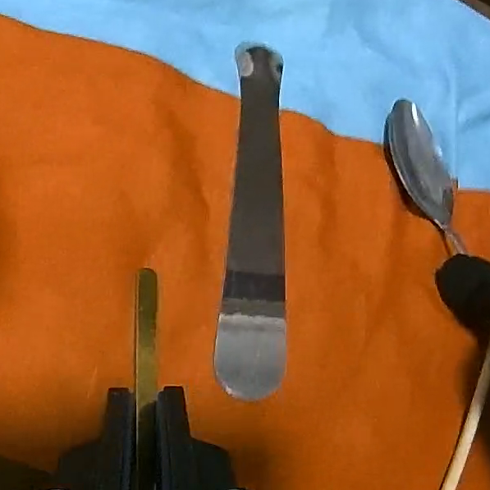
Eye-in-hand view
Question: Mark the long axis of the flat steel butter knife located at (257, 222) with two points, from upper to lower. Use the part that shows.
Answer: (256, 44) and (247, 401)

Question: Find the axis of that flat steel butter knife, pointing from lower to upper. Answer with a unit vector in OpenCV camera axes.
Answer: (0.04, -0.84, 0.54)

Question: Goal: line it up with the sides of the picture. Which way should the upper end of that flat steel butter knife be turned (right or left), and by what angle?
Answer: turn it left by 1 degree

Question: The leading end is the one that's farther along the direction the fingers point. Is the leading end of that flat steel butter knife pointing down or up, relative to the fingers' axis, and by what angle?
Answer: up by 47 degrees

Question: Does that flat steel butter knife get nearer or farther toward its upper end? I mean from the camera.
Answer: farther

